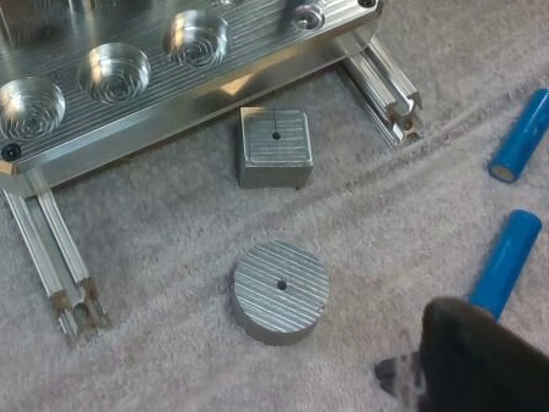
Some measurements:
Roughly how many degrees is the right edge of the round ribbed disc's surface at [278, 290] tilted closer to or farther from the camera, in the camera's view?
6 degrees farther
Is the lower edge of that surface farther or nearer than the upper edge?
nearer
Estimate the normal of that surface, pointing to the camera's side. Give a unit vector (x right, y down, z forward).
(0.10, -0.40, -0.91)
